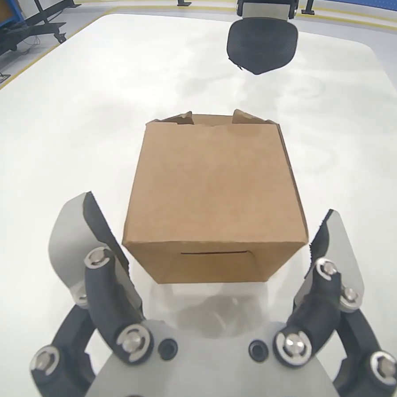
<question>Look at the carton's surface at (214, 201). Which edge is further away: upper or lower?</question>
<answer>Upper</answer>
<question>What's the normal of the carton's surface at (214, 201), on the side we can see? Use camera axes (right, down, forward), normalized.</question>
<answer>x=-0.03, y=-0.40, z=-0.92</answer>
